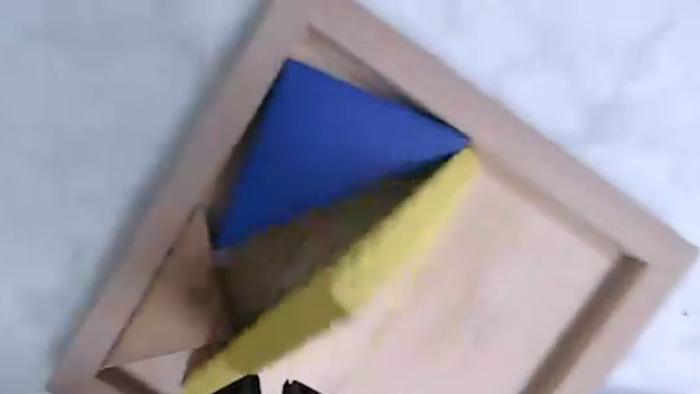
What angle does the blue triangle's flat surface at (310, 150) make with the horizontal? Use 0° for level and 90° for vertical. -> 1°.
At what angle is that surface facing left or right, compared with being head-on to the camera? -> 1° right.
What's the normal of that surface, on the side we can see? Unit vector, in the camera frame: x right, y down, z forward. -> x=0.09, y=0.06, z=-0.99
